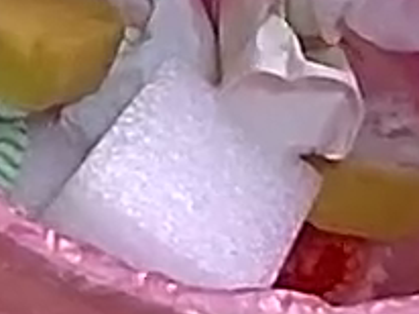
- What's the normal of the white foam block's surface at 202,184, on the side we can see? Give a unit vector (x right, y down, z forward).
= x=0.54, y=-0.57, z=-0.62
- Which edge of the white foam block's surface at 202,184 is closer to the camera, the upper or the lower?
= lower
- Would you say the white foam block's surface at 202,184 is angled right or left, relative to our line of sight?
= right
